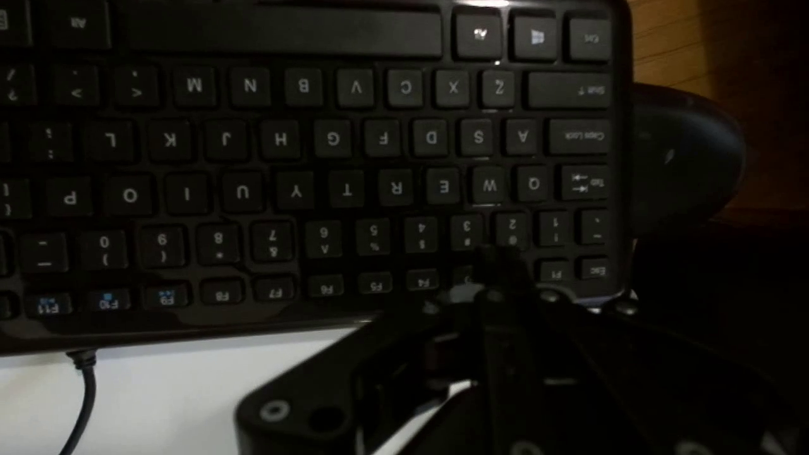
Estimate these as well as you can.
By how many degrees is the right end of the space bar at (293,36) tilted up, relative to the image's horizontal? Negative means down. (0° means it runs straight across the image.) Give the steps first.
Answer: Ends: right (442,38); left (122,33)
Result: -1
